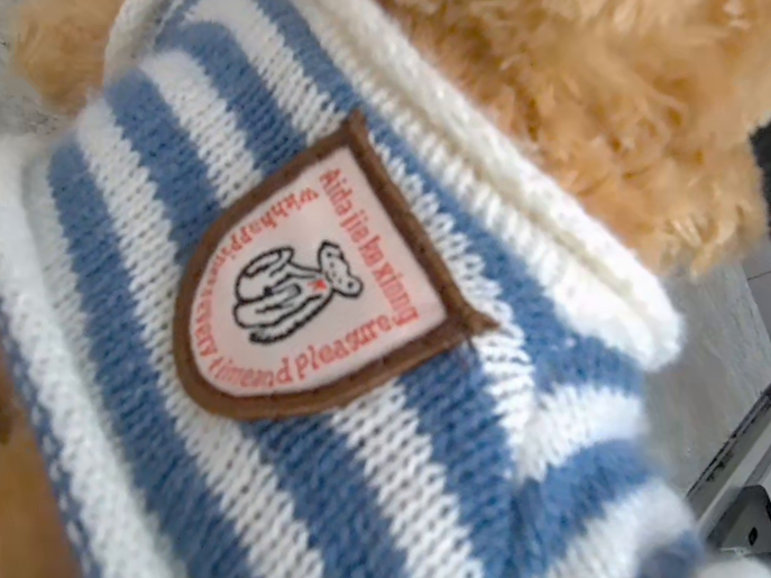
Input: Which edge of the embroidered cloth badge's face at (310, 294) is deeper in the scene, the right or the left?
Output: the left edge
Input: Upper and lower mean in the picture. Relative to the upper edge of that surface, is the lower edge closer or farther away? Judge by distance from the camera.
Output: closer
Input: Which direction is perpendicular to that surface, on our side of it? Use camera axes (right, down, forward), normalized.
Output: (-0.12, -0.44, -0.89)
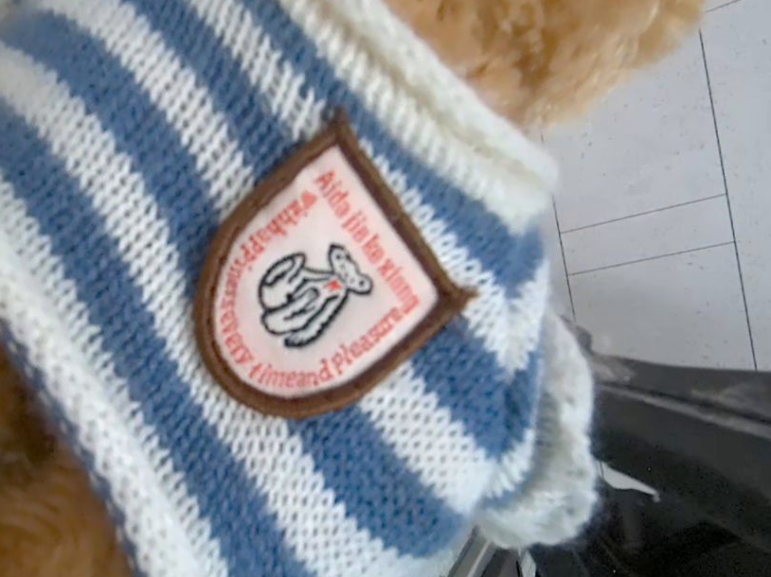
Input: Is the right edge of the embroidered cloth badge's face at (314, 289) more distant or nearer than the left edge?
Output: more distant
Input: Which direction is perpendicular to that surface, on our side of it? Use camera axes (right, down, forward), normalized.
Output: (0.39, -0.07, -0.92)
